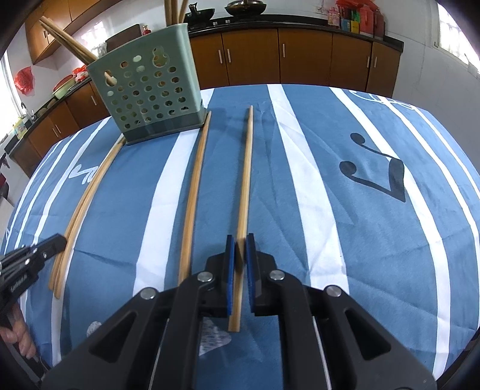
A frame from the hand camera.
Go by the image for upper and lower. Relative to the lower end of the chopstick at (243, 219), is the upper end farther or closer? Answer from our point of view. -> Farther.
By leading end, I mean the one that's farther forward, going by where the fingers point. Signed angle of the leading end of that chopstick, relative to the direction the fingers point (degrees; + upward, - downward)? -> 39
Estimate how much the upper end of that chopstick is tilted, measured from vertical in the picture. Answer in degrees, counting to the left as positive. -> -5
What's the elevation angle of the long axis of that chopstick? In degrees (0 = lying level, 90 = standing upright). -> 0 deg.
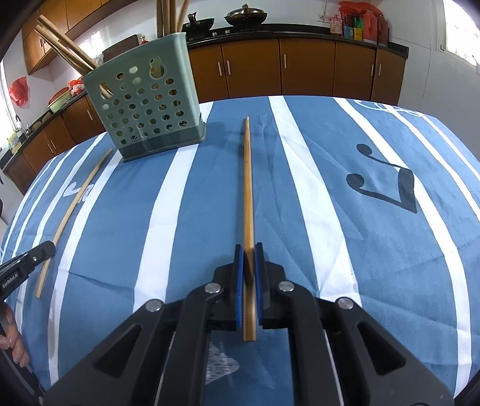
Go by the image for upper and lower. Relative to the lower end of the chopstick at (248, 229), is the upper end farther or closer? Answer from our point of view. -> Farther.
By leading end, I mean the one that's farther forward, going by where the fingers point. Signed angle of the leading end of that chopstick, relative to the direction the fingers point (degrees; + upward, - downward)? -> 35
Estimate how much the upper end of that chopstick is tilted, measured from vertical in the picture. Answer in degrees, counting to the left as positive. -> 1
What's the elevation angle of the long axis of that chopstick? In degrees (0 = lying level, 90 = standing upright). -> 0 deg.
